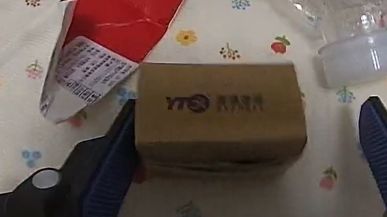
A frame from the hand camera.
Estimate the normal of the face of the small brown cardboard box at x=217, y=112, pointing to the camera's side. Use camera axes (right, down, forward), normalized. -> x=-0.01, y=-0.37, z=-0.93
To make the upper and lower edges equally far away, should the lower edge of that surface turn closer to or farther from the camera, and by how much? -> turn it 21 deg farther from the camera
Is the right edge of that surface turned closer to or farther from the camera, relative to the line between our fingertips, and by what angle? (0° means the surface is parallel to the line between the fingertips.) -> 6 deg farther from the camera
